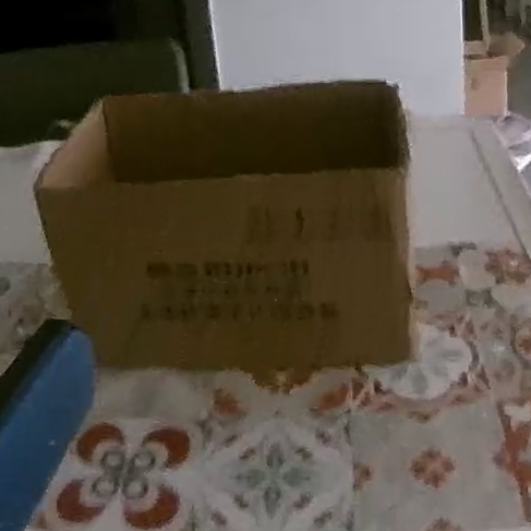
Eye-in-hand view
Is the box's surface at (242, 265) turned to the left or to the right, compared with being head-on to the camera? left
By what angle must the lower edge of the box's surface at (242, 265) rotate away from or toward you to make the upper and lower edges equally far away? turn it toward me by 37°
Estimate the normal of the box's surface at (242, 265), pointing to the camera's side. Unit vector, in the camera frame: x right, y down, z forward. [-0.11, 0.60, -0.79]
